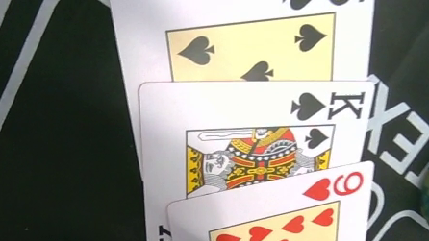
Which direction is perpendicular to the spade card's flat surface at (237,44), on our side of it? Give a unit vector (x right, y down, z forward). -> x=0.30, y=0.16, z=-0.94
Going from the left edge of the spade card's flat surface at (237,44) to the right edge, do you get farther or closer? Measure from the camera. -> farther
